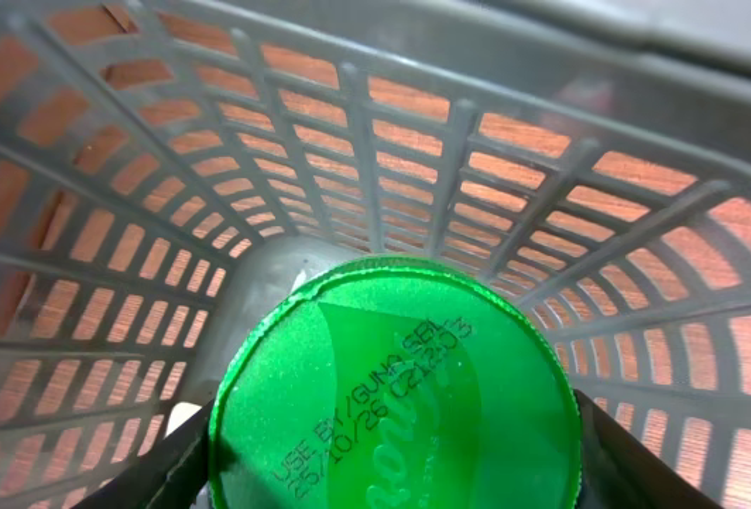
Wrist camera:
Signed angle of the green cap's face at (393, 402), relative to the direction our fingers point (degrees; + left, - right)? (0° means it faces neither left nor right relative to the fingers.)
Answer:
-3
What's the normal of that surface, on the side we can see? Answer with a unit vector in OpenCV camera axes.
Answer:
x=-0.01, y=-0.03, z=-1.00
